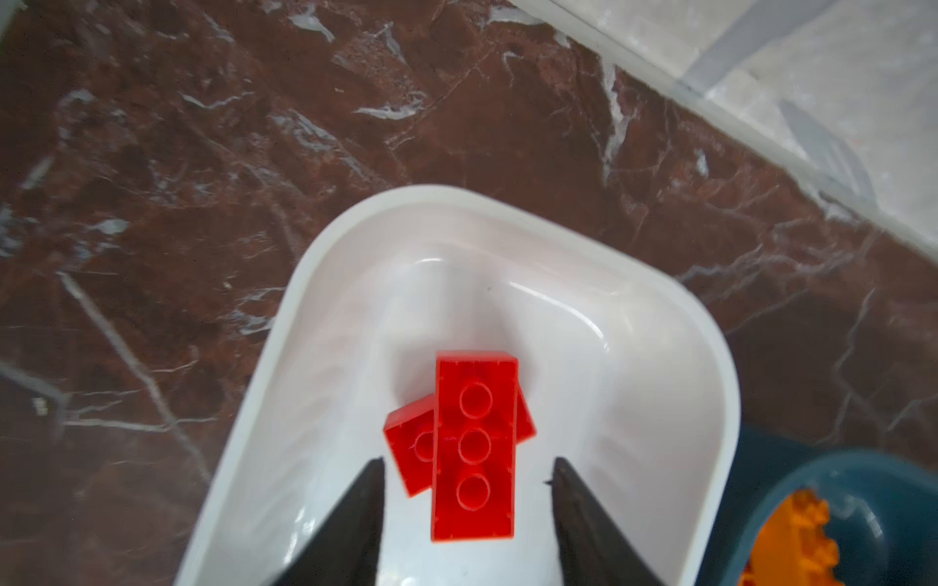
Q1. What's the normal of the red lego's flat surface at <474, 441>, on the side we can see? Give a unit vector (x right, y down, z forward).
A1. [0.03, -0.07, -1.00]

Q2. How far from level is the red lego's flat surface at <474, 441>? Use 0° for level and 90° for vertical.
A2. 4°

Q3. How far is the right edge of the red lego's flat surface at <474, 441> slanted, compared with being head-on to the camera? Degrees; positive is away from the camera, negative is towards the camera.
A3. 3

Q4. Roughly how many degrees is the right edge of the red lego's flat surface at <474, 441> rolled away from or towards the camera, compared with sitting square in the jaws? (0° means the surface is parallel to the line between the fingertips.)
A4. 1° away

